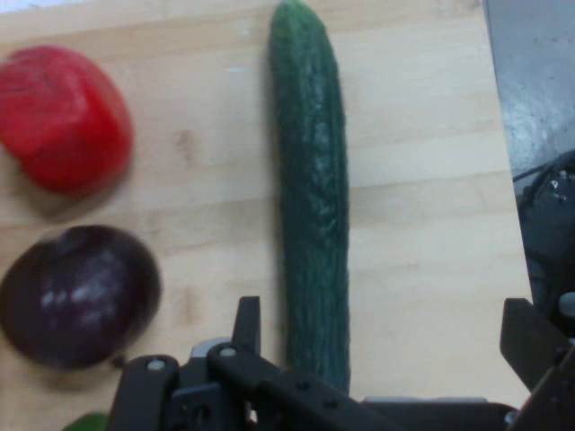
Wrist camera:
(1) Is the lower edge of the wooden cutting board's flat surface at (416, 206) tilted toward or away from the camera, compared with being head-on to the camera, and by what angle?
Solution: 7° toward.
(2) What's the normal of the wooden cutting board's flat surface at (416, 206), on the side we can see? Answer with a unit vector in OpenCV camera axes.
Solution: x=-0.06, y=-0.11, z=-0.99
